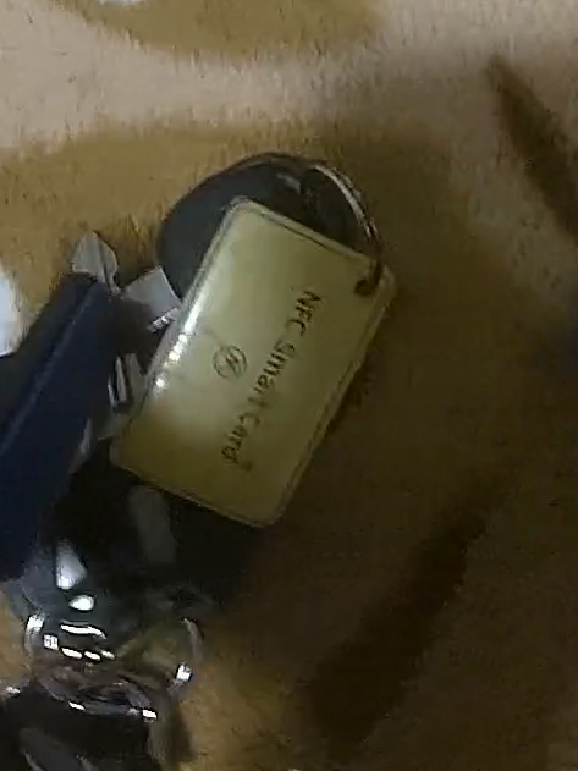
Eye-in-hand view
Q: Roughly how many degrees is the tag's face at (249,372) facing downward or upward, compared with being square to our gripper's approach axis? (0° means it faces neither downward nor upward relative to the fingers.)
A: 24 degrees upward
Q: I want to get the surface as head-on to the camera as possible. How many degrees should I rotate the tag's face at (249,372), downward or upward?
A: Turn it 13 degrees upward
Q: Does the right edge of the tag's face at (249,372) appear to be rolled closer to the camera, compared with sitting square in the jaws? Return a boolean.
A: False
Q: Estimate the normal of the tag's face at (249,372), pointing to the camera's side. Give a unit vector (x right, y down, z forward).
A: [0.10, 0.23, -0.97]
